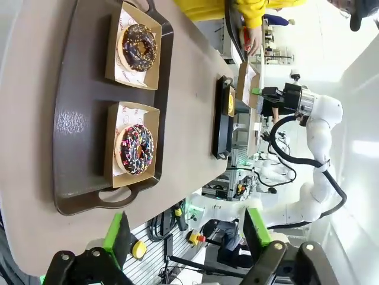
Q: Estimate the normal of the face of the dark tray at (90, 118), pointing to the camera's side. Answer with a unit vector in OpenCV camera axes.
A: [0.91, 0.09, -0.41]
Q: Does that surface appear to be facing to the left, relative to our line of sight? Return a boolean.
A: False
